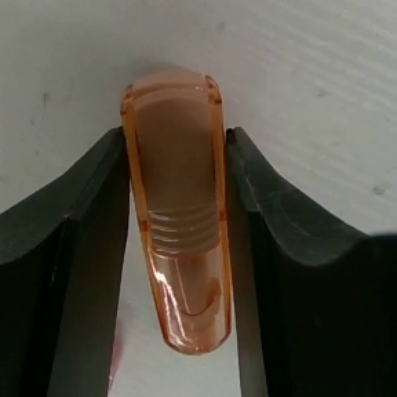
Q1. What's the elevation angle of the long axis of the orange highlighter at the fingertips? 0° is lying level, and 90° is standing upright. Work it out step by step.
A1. Ends: upper (168, 71); lower (200, 353)
Axis, lower to upper (right, down, forward): x=-0.09, y=-0.87, z=-0.48
Up: x=-0.09, y=0.43, z=-0.90
Result: 3 degrees

